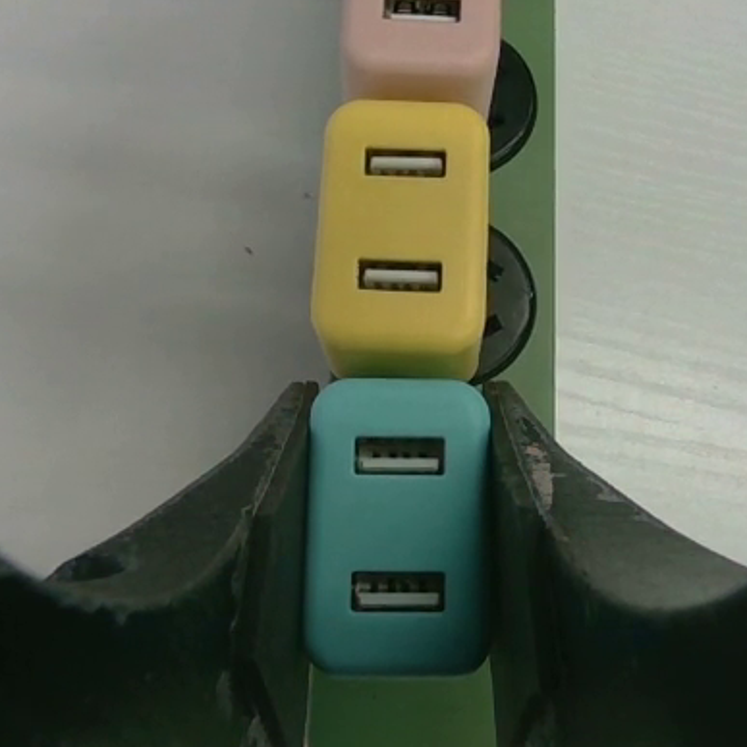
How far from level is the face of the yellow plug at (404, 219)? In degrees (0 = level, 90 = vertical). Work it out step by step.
Normal (right, down, forward): [-0.06, -0.17, -0.98]
Up: [-0.02, -0.22, -0.98]
Result: 3°

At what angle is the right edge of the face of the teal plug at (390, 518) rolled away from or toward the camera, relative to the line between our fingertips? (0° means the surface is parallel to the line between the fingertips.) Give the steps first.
Normal (right, down, forward): [-0.01, -0.20, -0.98]
Line between the fingertips: [1.00, 0.00, -0.05]
Result: 2° away from the camera

